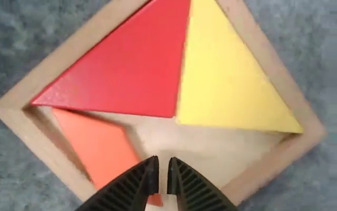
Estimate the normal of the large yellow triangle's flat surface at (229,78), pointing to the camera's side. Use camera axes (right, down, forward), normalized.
x=0.07, y=0.11, z=-0.99
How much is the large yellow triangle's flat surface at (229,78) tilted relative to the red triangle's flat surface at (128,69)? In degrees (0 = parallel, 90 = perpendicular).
1°.
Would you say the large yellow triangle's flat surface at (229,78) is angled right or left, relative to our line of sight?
Right.
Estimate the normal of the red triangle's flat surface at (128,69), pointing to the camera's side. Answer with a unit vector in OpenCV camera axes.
x=0.08, y=0.11, z=-0.99
